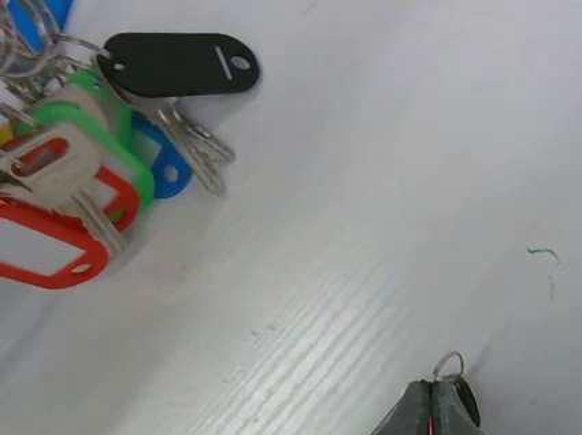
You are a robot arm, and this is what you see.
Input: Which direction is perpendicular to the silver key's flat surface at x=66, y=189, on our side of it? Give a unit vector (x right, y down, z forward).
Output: (0.80, 0.31, -0.52)
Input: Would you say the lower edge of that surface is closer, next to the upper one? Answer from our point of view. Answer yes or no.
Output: No.
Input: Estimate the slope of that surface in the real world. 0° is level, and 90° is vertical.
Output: 85°.
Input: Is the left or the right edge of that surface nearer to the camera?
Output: Left.
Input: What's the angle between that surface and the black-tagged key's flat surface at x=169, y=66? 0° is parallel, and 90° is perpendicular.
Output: 54°.
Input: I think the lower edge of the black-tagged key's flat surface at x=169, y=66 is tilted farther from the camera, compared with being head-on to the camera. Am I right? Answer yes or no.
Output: No.
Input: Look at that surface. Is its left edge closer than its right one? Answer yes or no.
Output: Yes.
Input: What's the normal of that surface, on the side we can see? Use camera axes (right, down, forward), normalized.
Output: (0.35, -0.41, -0.84)
